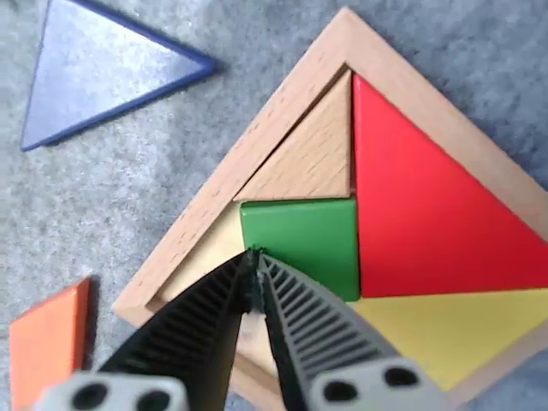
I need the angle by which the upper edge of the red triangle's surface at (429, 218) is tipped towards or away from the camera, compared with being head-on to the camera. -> Towards the camera by 23°.
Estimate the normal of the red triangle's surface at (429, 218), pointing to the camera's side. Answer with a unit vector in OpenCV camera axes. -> x=-0.07, y=0.35, z=-0.93
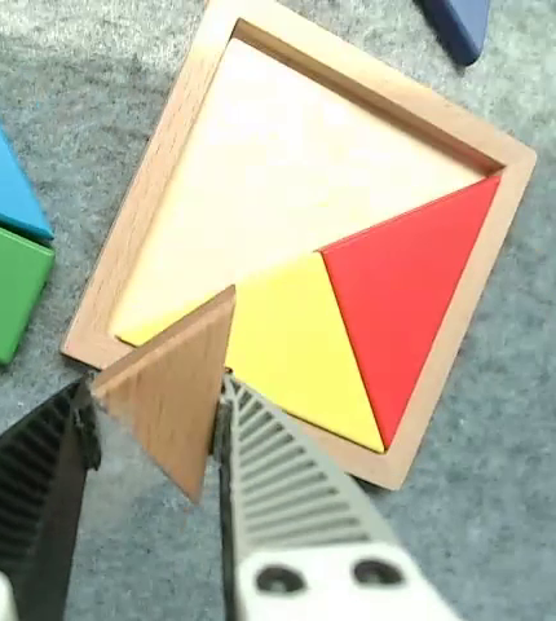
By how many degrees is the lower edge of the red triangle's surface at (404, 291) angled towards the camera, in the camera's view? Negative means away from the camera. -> -1
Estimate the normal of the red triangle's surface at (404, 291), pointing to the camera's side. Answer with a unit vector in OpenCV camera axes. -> x=0.40, y=0.05, z=-0.92
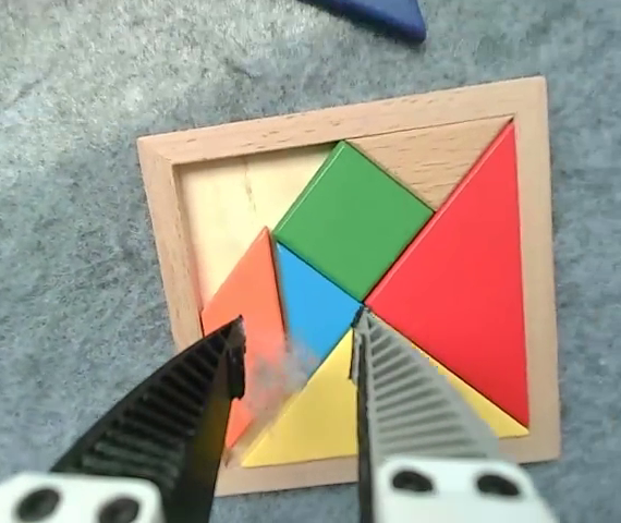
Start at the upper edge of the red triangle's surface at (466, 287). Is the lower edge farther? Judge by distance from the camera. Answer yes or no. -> Yes.
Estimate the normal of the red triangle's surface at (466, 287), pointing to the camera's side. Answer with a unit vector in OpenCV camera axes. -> x=0.06, y=0.19, z=-0.98
